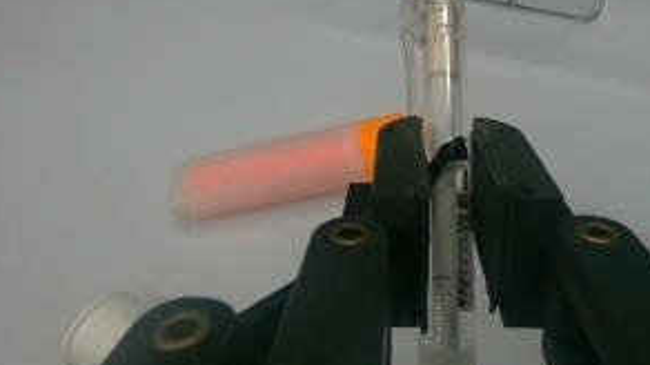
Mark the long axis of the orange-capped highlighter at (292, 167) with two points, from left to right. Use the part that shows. (167, 198) and (405, 139)
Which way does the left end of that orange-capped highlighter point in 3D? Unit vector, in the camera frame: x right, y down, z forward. x=-0.95, y=0.23, z=0.21
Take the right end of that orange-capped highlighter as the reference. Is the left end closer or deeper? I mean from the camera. Deeper
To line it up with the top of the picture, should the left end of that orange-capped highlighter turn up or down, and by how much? Turn it up by 14°
